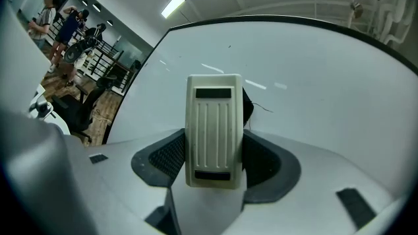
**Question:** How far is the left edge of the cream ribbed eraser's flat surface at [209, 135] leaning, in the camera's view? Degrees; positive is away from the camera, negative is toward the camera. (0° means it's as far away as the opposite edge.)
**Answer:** 6

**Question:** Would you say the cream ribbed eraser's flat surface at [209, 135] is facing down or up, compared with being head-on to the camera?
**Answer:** Down

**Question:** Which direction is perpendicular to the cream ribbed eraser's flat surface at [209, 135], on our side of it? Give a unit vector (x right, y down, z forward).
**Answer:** [-0.11, 0.09, -0.99]

